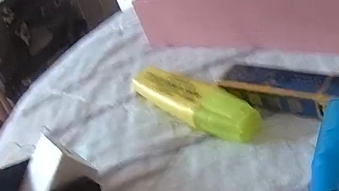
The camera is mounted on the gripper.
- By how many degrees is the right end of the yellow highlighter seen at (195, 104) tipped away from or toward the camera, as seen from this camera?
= toward by 51 degrees
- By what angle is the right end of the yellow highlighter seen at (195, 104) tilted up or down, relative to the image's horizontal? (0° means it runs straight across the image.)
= down by 24 degrees
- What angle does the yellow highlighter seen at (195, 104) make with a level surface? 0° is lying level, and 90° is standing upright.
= 1 degree
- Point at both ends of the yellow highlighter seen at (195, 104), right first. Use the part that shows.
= (257, 131) and (134, 75)
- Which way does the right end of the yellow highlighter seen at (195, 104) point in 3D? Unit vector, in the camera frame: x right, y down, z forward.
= [0.54, 0.25, -0.80]
